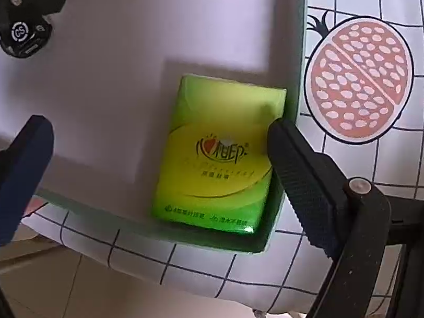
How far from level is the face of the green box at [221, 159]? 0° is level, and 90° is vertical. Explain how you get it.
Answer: Normal (right, down, forward): x=-0.09, y=0.05, z=-0.99
Up: x=-0.06, y=-0.01, z=-1.00
Result: 4°
